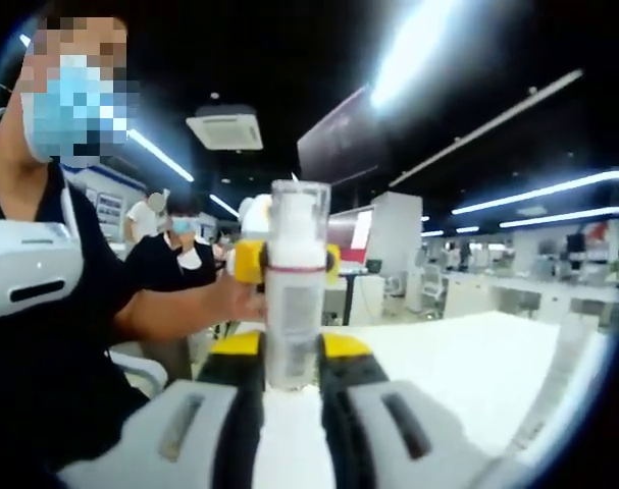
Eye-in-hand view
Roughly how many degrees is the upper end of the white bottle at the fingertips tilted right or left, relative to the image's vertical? 3° right
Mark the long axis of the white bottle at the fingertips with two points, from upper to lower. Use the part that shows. (299, 181) and (288, 389)
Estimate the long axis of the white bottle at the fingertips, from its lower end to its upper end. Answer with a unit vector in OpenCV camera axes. (0.05, -1.00, -0.07)
